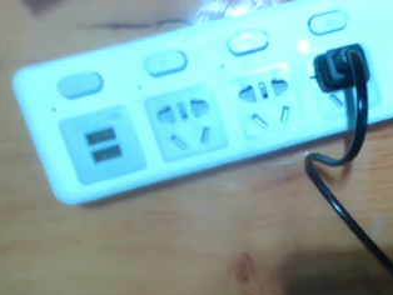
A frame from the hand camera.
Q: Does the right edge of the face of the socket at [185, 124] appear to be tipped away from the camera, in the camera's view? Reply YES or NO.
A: NO
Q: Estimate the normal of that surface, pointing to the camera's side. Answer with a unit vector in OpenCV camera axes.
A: x=-0.15, y=0.01, z=-0.99
